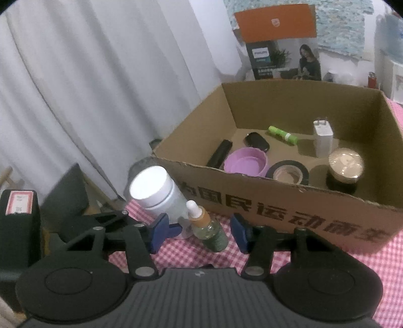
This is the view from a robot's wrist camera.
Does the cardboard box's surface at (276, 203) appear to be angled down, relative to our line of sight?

Yep.

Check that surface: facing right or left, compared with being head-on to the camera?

Left.

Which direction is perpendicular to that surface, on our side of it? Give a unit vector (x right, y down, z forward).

(-0.48, 0.73, -0.48)

